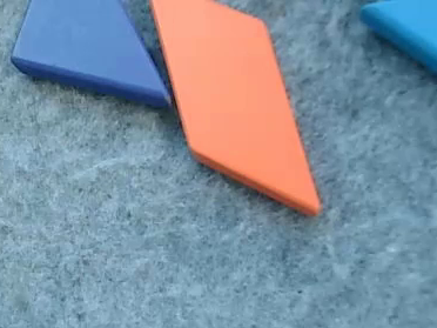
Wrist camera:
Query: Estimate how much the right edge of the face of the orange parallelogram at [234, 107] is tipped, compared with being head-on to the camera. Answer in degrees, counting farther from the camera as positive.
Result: -3
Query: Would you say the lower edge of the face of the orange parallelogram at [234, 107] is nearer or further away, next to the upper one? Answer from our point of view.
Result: nearer
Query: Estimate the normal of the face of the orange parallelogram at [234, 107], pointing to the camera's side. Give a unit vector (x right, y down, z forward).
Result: x=-0.07, y=-0.28, z=-0.96
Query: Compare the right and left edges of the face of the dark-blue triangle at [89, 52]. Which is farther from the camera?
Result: left
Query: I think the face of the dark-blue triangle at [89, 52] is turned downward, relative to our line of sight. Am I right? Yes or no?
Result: no
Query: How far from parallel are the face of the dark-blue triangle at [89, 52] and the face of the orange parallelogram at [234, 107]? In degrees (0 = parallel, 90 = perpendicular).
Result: 2°
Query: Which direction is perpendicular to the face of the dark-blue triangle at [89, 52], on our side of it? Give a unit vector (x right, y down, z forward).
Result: x=-0.09, y=-0.26, z=-0.96
